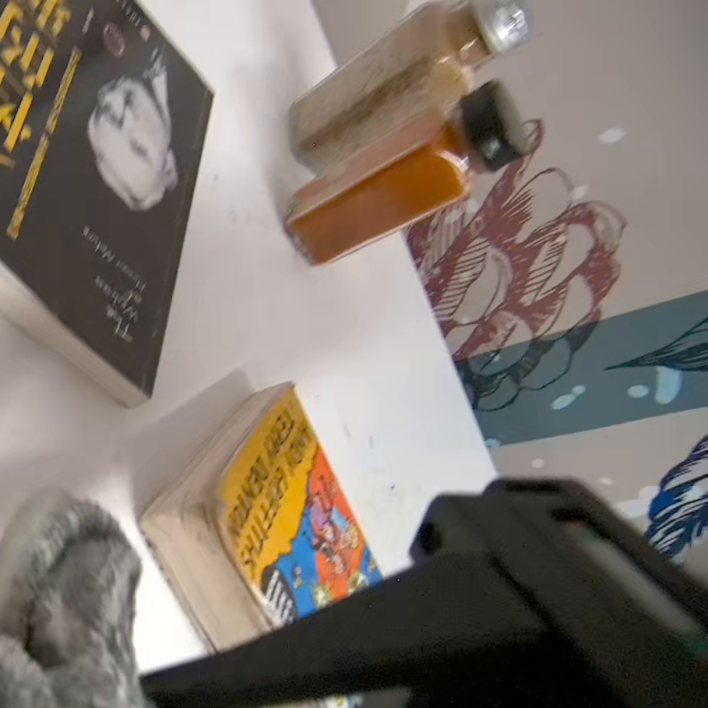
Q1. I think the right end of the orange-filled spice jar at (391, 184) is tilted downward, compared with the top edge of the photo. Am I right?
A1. No

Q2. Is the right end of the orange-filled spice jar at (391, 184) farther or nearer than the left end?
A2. Nearer

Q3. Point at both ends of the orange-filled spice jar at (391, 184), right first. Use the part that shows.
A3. (517, 114) and (291, 239)

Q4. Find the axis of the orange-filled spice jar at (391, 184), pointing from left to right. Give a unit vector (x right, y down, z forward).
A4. (0.89, -0.30, -0.35)

